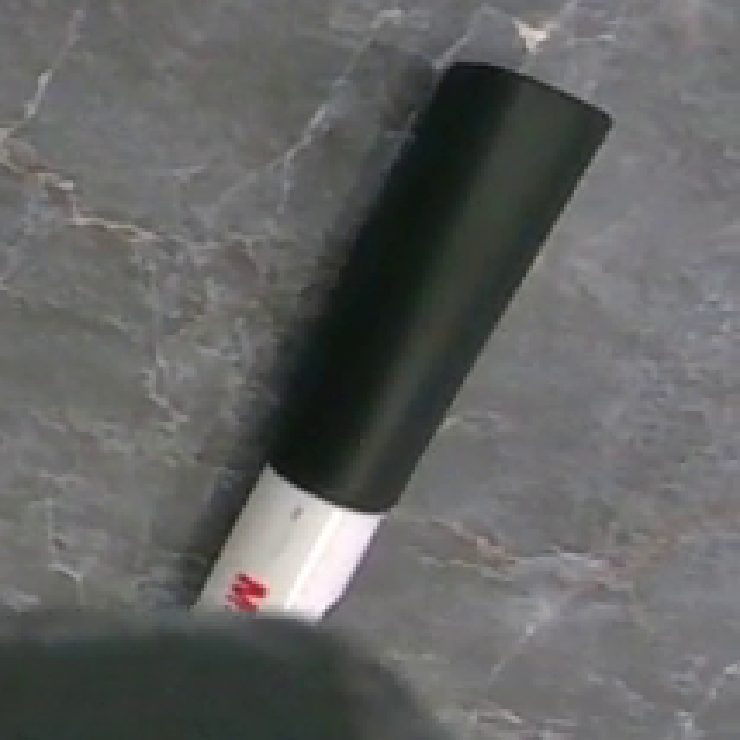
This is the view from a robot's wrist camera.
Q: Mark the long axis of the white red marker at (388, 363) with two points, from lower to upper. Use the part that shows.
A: (249, 633) and (536, 77)
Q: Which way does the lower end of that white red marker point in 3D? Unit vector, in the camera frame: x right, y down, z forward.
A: (-0.40, 0.90, 0.17)
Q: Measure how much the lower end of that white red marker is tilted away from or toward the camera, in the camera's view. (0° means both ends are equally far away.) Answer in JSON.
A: {"direction": "away", "degrees": 9}
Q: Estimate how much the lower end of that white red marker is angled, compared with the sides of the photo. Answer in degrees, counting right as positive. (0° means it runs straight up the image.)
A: -27
